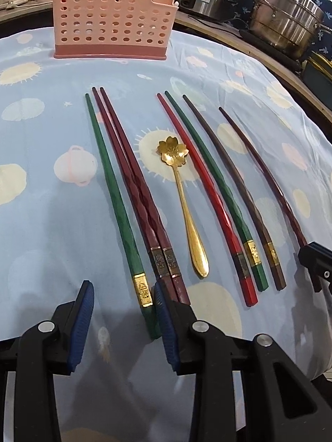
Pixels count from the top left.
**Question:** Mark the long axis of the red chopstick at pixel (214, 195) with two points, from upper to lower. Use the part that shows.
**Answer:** (158, 93) and (252, 305)

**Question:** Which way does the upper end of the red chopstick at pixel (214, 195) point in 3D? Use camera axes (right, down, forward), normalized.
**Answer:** x=-0.28, y=-0.88, z=0.38

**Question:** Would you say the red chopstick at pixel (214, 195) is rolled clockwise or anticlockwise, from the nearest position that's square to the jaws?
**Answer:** anticlockwise

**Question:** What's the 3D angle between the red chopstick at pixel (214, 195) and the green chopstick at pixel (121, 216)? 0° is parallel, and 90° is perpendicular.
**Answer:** 3°

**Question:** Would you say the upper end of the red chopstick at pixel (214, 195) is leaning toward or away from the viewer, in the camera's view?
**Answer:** away from the viewer

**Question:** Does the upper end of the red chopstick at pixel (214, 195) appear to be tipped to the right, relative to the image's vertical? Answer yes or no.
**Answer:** no

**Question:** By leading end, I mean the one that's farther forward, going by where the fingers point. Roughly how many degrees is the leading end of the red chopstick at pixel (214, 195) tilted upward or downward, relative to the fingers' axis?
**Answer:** 50° upward

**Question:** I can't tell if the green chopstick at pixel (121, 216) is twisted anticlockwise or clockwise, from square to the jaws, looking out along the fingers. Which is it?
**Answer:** anticlockwise

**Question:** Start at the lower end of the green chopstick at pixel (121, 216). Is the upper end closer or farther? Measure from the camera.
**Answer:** farther

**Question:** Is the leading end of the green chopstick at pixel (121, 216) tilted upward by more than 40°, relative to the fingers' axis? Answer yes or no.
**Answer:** yes

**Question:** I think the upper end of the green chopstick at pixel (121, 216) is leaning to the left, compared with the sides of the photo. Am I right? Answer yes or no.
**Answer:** yes

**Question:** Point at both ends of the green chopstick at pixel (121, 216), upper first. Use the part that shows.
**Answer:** (86, 93) and (156, 338)

